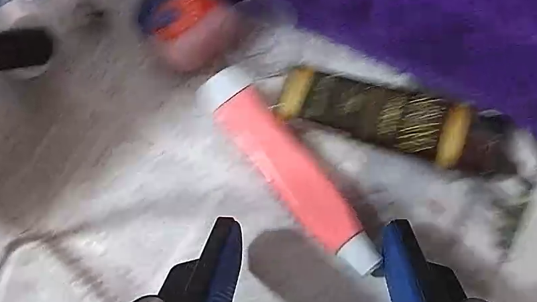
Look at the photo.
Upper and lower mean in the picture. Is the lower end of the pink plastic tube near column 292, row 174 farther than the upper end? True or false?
False.

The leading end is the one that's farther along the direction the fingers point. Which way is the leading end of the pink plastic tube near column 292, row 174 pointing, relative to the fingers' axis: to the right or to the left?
To the left.

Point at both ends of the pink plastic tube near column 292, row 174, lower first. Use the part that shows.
column 374, row 269 and column 212, row 76

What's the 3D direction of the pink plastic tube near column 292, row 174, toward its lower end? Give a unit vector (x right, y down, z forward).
x=0.59, y=0.71, z=-0.38

